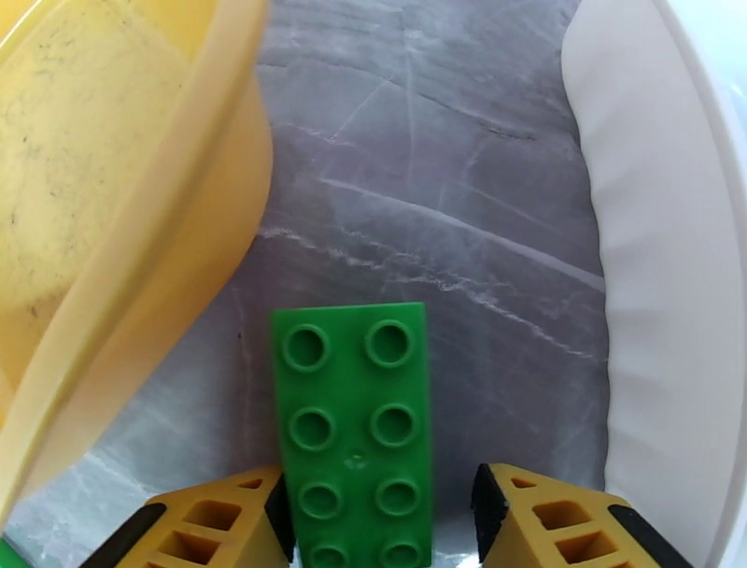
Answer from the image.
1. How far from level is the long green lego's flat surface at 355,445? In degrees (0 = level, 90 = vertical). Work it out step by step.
Normal (right, down, forward): (0.01, -0.11, -0.99)
Up: (0.02, -0.08, -1.00)
Result: 2 degrees.
